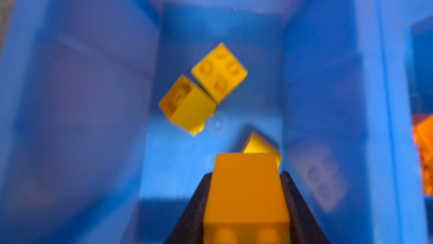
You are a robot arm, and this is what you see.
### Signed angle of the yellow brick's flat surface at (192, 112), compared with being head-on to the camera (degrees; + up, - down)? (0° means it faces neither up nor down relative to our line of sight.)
-13

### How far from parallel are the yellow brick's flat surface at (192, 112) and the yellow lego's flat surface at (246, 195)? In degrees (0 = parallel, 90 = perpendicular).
78°

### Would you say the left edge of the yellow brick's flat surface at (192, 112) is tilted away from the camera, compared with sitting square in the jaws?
no

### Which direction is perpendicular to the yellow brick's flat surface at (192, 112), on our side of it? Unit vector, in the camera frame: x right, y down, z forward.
x=0.04, y=0.26, z=-0.96

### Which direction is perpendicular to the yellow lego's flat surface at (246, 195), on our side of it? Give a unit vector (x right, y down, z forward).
x=-0.02, y=-0.89, z=-0.47

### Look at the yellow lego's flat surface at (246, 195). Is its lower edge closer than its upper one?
yes

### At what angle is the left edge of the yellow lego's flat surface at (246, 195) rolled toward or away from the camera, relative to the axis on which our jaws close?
2° toward

